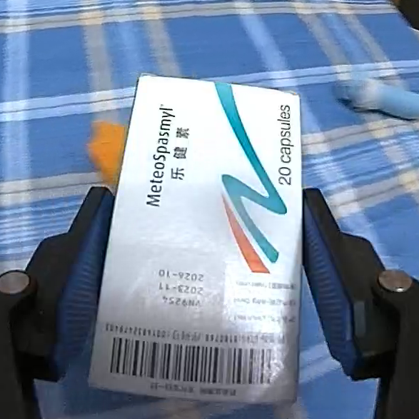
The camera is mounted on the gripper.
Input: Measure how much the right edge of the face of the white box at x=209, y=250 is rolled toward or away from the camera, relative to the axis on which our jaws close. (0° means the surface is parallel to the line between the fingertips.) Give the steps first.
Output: Normal (right, down, forward): [0.08, -0.31, -0.95]
Line between the fingertips: [1.00, 0.00, 0.01]
Result: Away from the camera by 4°
